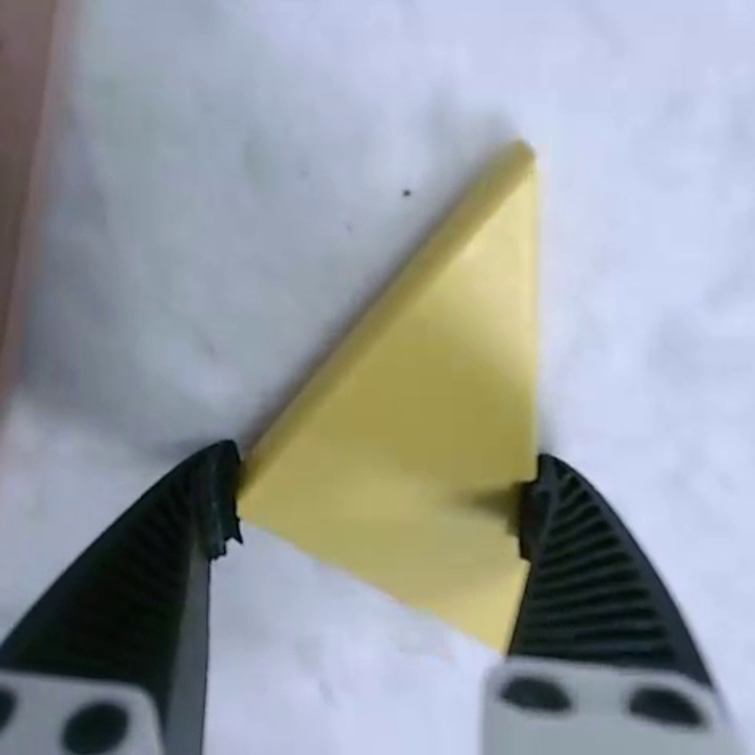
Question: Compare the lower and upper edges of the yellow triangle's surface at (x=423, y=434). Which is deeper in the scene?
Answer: lower

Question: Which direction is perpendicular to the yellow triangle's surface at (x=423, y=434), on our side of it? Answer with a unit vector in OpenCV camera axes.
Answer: x=0.03, y=0.52, z=-0.86

